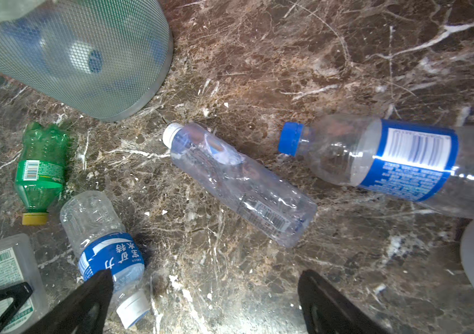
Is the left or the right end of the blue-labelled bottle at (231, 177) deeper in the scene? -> Left
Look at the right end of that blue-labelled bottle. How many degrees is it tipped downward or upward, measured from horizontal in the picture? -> 35° down
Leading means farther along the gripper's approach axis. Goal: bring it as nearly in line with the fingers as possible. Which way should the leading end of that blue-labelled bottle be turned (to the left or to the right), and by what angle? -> Turn it 51° right
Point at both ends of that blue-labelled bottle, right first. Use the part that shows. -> (305, 229) and (165, 130)
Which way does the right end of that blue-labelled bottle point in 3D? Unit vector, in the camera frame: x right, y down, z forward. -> x=0.81, y=0.52, z=-0.28
